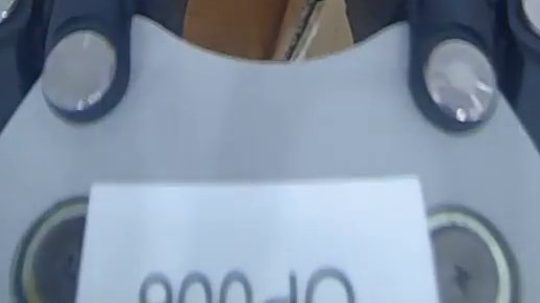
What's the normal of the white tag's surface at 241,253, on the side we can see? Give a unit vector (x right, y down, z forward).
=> x=-0.01, y=-0.25, z=-0.97
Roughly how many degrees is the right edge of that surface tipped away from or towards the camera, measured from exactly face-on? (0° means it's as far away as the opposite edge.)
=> towards by 3°
